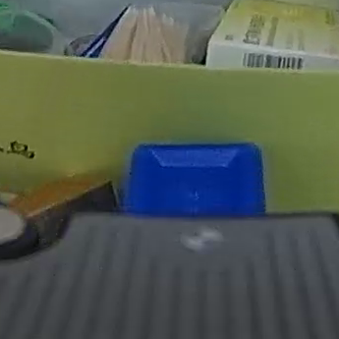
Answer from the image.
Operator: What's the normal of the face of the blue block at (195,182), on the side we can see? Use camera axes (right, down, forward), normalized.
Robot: (-0.09, -0.71, -0.69)
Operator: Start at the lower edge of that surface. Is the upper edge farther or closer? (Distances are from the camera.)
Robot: farther
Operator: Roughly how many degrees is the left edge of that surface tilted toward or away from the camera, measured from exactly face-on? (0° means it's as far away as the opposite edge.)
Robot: 6 deg away
